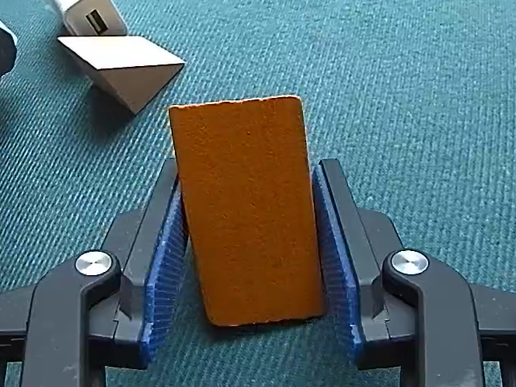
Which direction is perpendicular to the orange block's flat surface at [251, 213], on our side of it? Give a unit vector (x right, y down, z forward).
x=0.04, y=0.31, z=-0.95
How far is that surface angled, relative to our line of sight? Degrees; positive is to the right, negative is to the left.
1
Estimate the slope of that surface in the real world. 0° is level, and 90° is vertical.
45°
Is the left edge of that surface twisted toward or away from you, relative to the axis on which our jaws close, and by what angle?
2° toward me
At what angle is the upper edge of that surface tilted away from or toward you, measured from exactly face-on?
20° toward me
